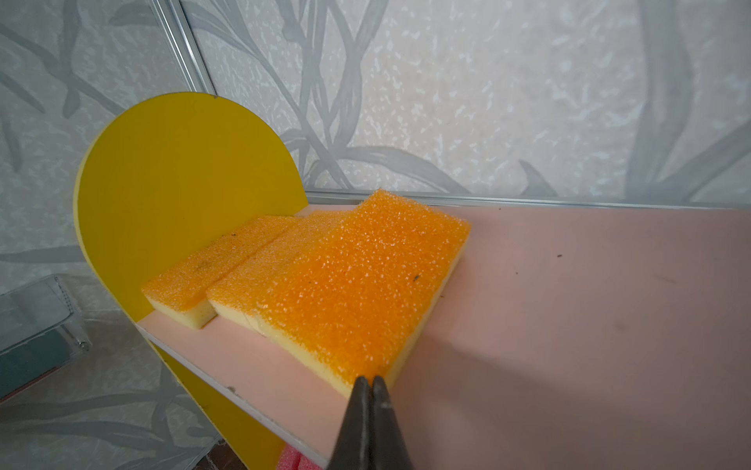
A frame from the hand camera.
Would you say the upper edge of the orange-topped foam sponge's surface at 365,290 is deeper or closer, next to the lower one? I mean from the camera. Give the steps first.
Normal (right, down, forward): x=-0.04, y=-0.77, z=-0.64
Result: deeper
